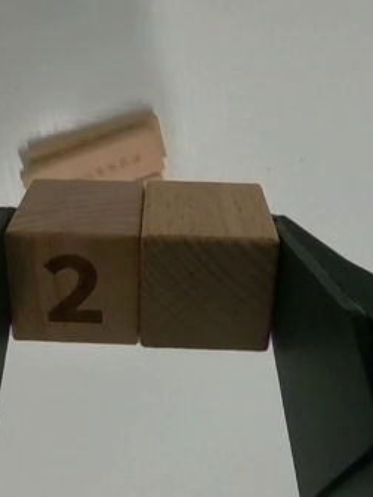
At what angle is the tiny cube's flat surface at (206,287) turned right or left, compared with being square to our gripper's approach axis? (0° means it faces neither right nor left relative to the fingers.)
Left by 3°

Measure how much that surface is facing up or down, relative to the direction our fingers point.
Up by 28°

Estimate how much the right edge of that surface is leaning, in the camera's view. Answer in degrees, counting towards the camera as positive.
-3

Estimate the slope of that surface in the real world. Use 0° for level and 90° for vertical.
16°

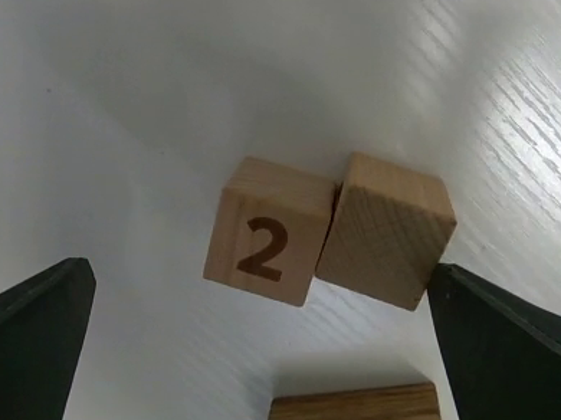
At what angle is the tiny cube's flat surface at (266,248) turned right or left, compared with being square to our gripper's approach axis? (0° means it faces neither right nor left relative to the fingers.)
Left by 10°

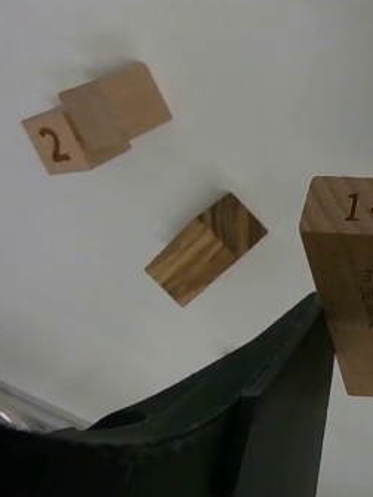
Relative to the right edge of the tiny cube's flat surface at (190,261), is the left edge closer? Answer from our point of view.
No

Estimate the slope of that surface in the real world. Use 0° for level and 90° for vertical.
1°

